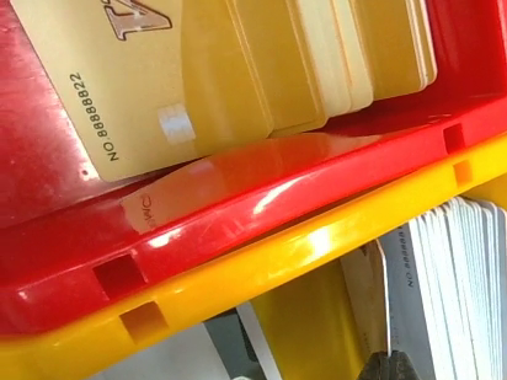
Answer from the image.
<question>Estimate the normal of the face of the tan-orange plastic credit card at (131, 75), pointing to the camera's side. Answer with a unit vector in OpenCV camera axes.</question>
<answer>[0.20, 0.24, -0.95]</answer>
